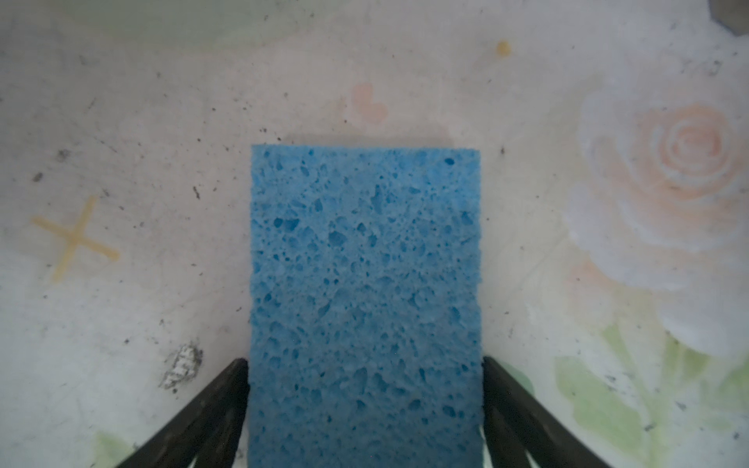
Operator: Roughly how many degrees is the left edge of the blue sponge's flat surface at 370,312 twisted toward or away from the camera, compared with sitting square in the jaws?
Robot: toward the camera by 1°
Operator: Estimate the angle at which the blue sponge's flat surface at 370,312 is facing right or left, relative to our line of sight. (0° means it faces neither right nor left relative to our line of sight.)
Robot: right by 3°
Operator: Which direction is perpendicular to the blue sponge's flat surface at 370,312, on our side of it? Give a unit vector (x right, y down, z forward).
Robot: (0.07, -0.02, -1.00)
